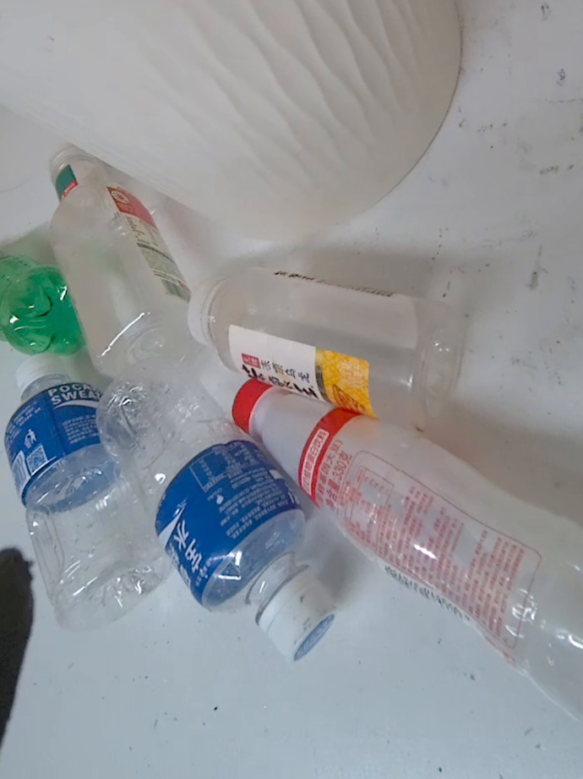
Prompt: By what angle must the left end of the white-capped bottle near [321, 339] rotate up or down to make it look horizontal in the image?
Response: turn it 18 degrees down

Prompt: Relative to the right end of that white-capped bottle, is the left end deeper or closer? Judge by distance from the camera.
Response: deeper

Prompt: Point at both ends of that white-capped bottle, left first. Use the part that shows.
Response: [191, 295] and [455, 383]

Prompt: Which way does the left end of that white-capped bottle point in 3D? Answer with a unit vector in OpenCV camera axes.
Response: x=-0.81, y=-0.30, z=0.50

